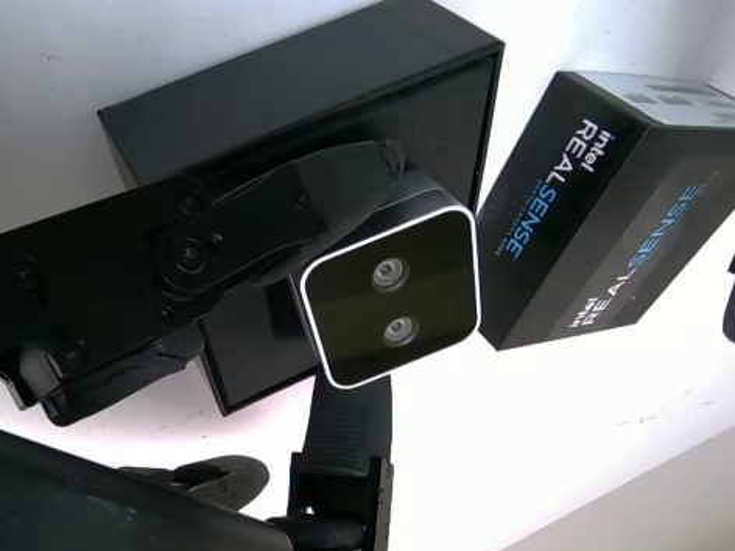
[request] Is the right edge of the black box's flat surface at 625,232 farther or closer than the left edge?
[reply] Farther
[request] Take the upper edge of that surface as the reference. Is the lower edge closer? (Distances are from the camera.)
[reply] No
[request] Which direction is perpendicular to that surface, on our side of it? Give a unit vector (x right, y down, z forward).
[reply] x=0.48, y=0.62, z=-0.62
